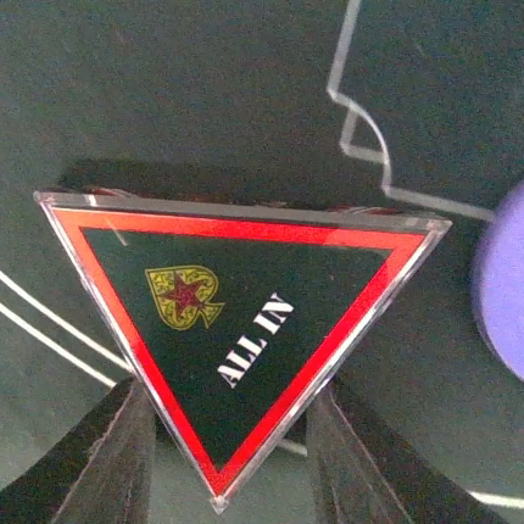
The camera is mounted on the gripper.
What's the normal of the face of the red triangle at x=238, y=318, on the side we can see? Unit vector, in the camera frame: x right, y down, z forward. (0.00, 0.31, -0.95)
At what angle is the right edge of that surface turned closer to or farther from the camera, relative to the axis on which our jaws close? Closer by 4 deg.
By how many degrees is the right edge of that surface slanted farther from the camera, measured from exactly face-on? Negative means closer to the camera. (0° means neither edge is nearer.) -3
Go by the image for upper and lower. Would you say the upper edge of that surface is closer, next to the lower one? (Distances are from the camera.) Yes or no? Yes.
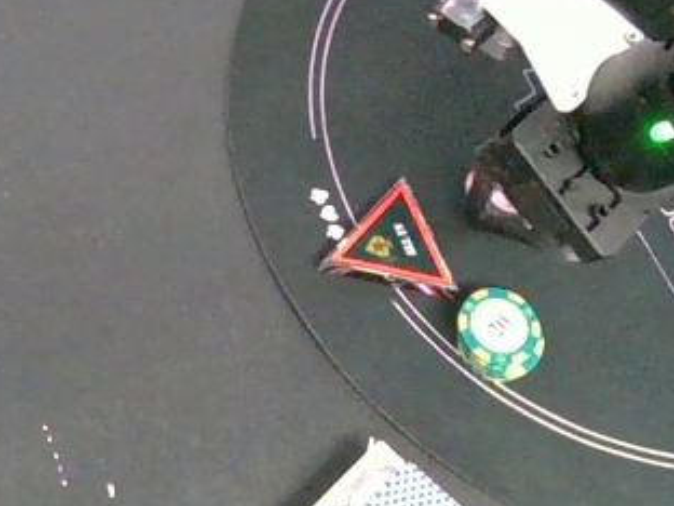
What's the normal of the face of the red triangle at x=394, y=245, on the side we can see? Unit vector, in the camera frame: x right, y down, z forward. (0.19, -0.46, -0.87)
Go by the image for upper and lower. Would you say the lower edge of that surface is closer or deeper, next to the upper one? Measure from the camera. Closer.
